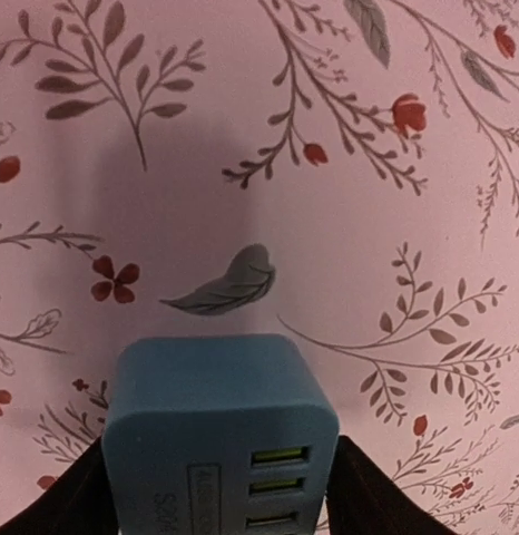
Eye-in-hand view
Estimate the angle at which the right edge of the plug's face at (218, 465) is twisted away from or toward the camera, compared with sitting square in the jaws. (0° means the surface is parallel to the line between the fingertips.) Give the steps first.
Normal (right, down, forward): x=0.20, y=0.23, z=-0.95
Line between the fingertips: x=1.00, y=0.00, z=0.09
Result: away by 6 degrees

